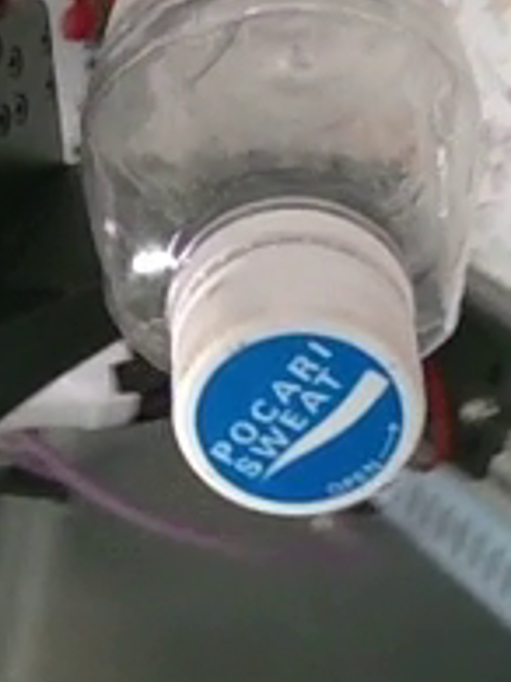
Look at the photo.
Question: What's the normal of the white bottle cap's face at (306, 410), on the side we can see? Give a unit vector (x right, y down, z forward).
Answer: [-0.01, 0.53, -0.85]

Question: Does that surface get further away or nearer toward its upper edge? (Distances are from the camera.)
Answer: nearer

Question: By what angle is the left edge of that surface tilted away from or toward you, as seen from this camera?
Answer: toward me by 2°

